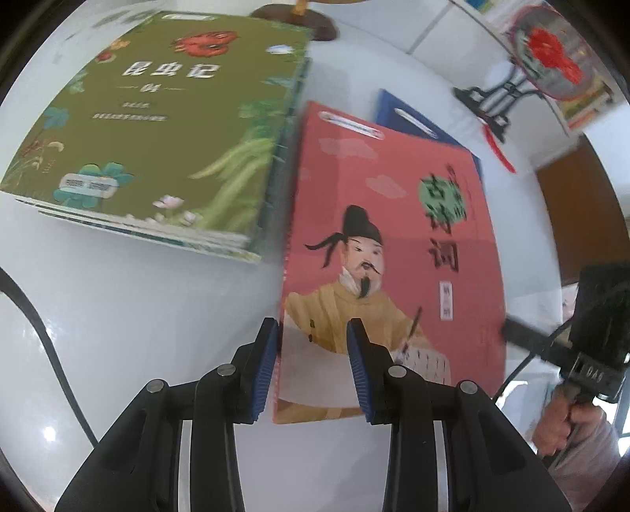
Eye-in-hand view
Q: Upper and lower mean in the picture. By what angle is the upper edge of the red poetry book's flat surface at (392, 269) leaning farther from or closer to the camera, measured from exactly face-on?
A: Farther from the camera by 15°
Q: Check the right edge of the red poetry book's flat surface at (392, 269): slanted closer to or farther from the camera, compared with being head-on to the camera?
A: Farther from the camera
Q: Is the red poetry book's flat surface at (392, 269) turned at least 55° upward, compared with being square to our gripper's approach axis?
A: No
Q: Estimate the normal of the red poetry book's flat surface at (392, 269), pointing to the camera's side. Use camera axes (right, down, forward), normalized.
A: x=0.27, y=-0.27, z=-0.92
